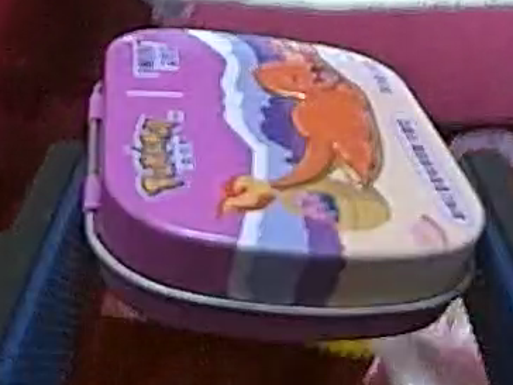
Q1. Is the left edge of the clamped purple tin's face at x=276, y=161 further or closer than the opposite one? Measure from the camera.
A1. Closer

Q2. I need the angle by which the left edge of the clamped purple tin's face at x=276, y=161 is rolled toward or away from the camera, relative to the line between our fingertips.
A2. 7 deg toward

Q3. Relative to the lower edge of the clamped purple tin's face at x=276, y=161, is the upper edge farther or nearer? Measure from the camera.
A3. Farther

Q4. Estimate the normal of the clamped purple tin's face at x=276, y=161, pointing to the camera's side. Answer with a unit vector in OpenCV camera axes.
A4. (0.13, -0.75, -0.64)

